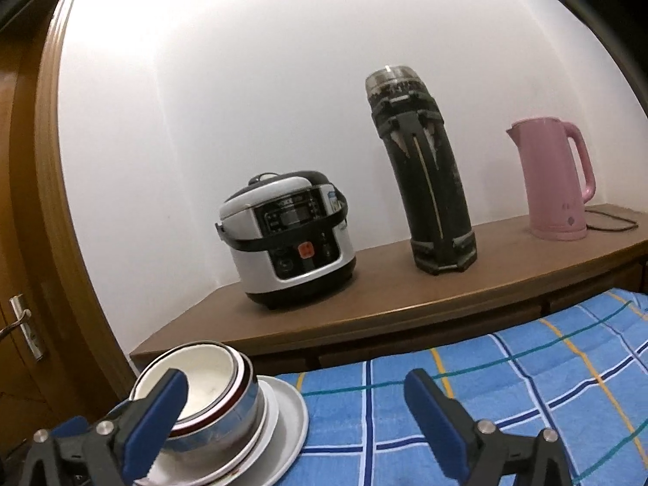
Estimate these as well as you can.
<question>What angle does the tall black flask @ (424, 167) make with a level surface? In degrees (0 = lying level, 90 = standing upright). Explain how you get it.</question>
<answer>Ends: upper (385, 66); lower (447, 273)
Axis, lower to upper (right, down, forward): [-0.28, -0.95, -0.13]
Up: [-0.28, -0.95, -0.15]
Result: 89°</answer>
